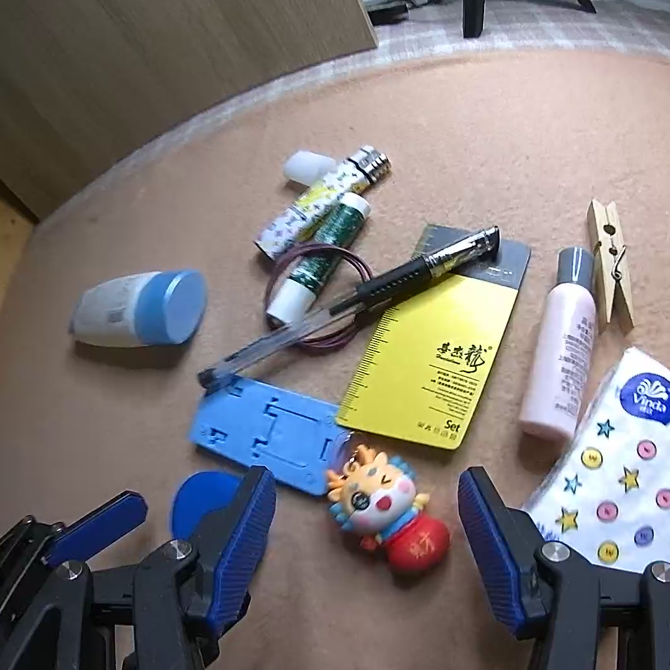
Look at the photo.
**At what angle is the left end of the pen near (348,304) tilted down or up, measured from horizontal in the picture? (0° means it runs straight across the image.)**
26 degrees down

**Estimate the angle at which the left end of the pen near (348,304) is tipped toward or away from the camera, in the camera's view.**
9 degrees away from the camera

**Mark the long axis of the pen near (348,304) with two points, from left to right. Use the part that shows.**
(199,382) and (501,235)

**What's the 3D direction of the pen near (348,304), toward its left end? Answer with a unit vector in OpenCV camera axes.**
(-0.88, 0.43, 0.19)

